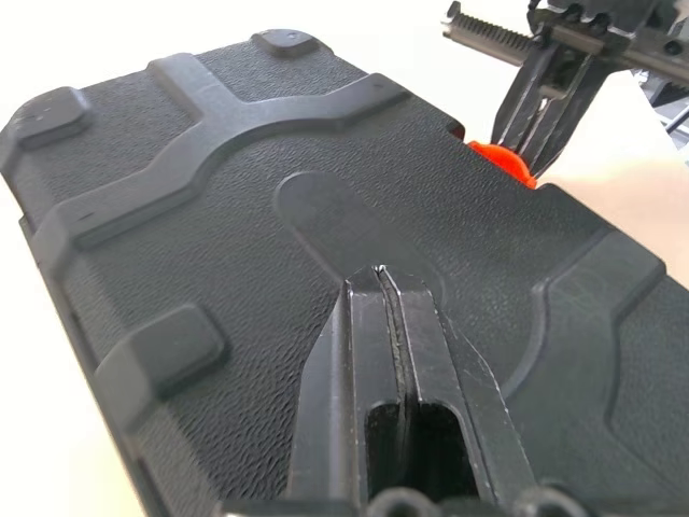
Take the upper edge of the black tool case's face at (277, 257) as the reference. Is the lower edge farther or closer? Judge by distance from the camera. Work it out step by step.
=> Normal (right, down, forward): (0.07, -0.57, -0.82)
Result: Closer
